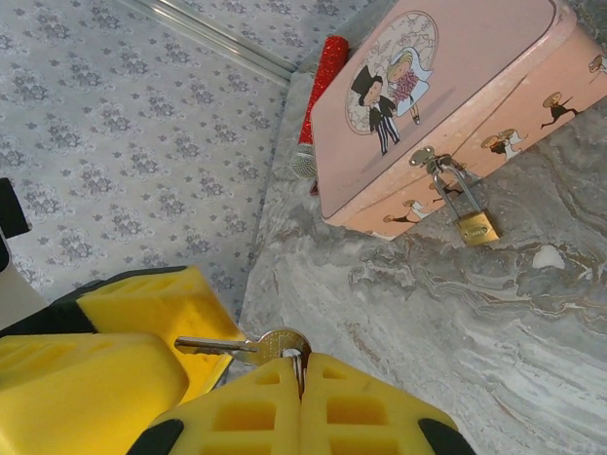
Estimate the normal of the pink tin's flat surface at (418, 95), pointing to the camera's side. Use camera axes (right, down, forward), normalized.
[-0.83, -0.26, -0.50]
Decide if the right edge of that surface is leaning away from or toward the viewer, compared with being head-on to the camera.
toward the viewer
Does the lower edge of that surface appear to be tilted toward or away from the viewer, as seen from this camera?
toward the viewer
